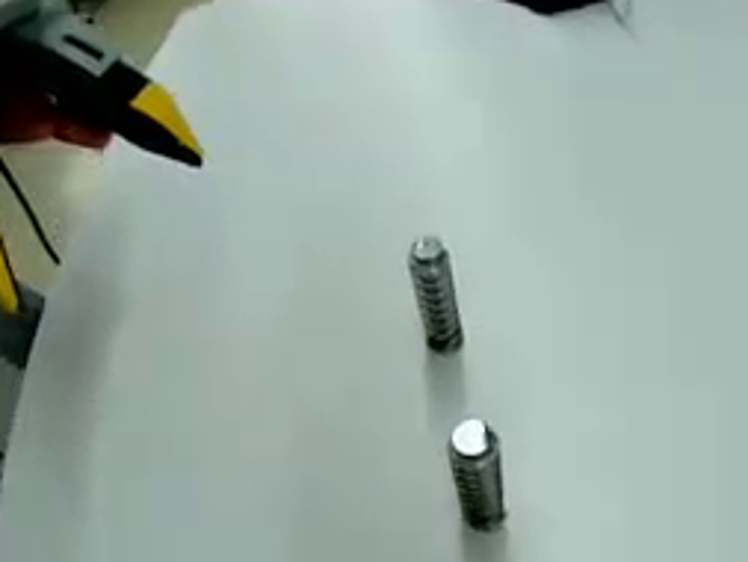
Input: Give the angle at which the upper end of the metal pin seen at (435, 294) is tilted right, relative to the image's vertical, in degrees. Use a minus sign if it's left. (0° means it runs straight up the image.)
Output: -12
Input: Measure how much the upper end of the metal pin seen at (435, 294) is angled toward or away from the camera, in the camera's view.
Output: 48° toward the camera
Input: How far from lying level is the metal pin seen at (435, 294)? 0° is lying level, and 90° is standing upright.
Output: 89°
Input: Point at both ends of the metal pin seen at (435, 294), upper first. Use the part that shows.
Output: (423, 237) and (448, 351)
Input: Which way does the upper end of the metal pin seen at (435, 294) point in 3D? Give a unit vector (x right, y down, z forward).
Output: x=-0.22, y=-0.67, z=-0.71
